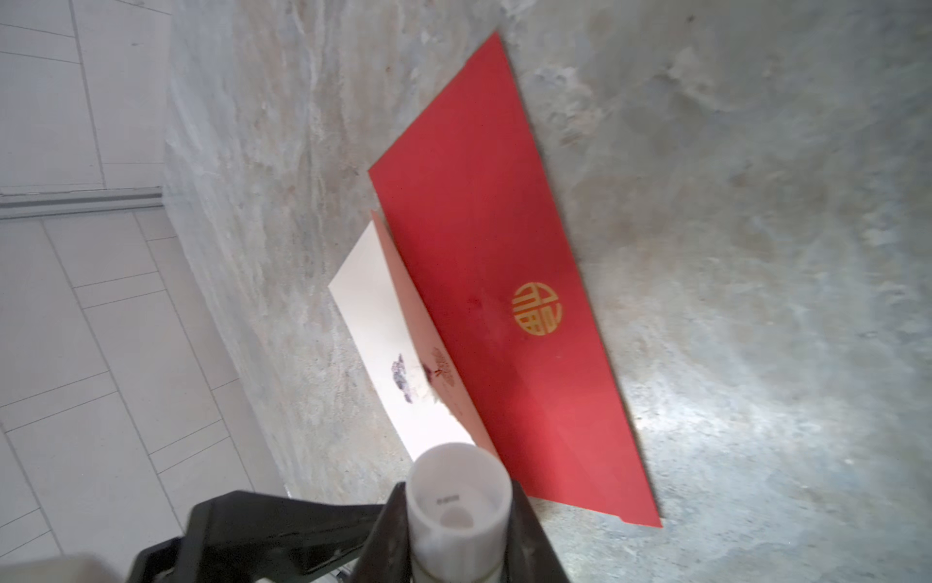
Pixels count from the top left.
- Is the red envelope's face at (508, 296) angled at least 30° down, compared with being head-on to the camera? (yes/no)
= no
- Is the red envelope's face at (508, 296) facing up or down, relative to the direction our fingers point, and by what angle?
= 3° up
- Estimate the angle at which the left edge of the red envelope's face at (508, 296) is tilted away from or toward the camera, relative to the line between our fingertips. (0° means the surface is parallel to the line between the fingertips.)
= 42° away
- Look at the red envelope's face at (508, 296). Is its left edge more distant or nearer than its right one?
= more distant
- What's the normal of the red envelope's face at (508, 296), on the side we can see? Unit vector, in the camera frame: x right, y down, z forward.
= (-0.62, 0.25, -0.74)
